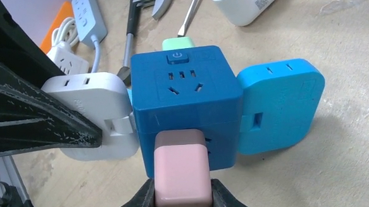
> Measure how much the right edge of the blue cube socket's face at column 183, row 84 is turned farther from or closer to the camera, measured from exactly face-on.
7 degrees closer to the camera
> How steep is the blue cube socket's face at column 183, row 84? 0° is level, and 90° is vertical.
36 degrees
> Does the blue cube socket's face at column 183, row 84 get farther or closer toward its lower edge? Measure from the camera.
closer
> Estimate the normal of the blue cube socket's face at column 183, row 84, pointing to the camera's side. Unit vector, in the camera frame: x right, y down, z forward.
x=-0.07, y=-0.73, z=-0.68
